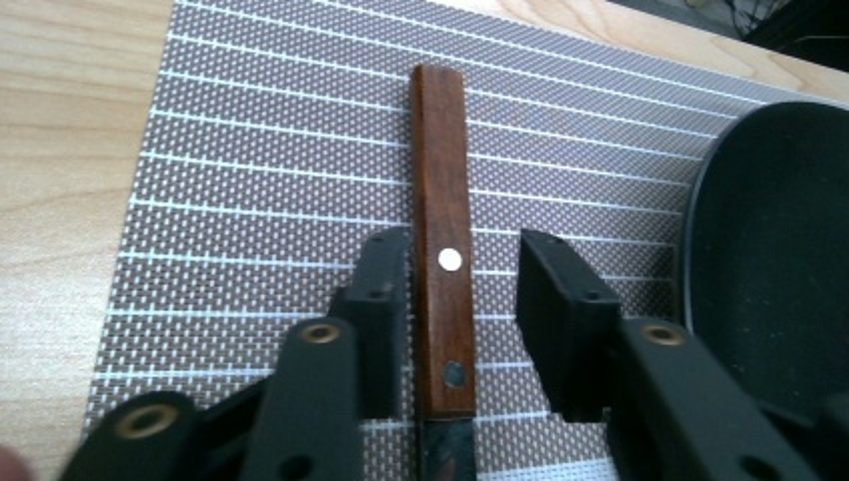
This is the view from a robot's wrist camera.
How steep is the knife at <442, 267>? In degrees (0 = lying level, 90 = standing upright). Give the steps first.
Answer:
Ends: upper <438, 66>; lower <445, 480>
Axis, lower to upper (right, down, forward): x=0.00, y=-0.93, z=0.36
Up: x=0.32, y=-0.35, z=-0.88
Result: 1°
